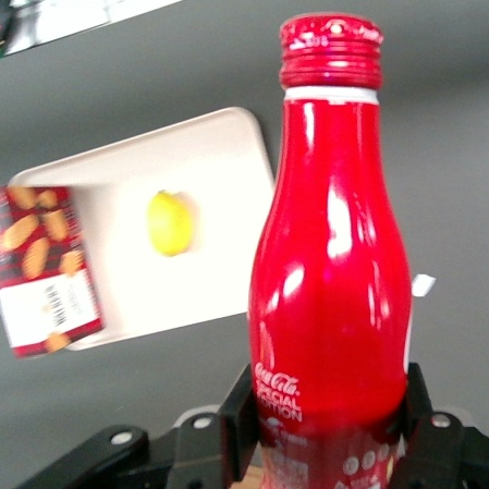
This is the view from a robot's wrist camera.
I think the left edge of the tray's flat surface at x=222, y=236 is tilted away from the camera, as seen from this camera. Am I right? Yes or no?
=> Yes.
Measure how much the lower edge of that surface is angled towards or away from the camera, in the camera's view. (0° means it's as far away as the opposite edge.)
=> 7° away from the camera.
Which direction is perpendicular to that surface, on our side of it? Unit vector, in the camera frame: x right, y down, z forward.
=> [-0.34, 0.12, -0.93]
